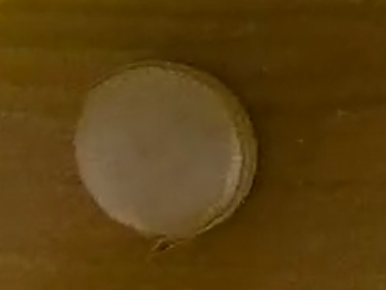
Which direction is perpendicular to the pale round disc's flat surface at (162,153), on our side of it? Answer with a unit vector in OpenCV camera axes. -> (-0.42, 0.09, -0.90)
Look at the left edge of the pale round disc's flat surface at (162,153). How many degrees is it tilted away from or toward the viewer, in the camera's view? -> 27° away from the viewer
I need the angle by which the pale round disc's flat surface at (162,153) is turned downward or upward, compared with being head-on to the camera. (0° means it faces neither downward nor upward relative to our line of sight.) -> 6° downward
